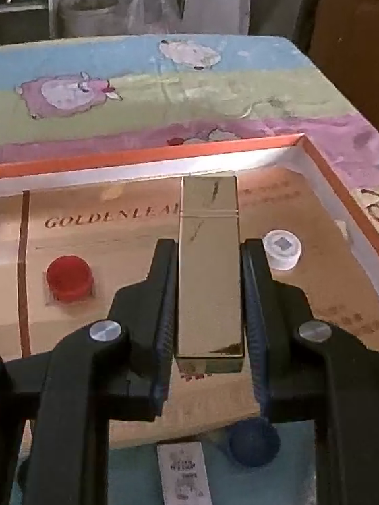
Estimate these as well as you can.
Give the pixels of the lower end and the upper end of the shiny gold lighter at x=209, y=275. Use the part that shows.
x=212, y=372 and x=206, y=176
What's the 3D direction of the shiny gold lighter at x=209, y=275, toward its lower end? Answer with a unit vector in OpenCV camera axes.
(0.00, 0.91, -0.41)
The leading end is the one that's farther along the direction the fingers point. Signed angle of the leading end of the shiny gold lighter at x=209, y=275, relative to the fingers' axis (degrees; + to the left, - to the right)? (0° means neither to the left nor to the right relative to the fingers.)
2
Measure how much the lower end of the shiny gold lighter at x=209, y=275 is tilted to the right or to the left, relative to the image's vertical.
2 deg to the right
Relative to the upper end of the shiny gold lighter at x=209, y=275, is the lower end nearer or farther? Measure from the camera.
nearer
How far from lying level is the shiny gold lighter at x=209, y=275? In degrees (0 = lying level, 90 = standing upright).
15 deg
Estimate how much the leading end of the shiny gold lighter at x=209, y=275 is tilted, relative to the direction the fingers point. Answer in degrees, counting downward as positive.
-36
